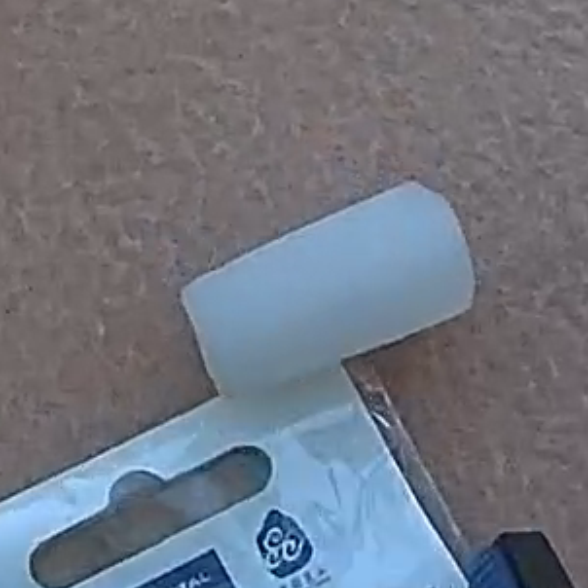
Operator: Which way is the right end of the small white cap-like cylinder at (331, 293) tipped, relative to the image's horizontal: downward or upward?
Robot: Up
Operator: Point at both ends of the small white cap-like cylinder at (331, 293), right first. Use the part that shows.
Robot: (463, 232) and (199, 352)
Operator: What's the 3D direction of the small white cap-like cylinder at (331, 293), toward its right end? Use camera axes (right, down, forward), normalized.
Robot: (0.91, -0.41, -0.01)
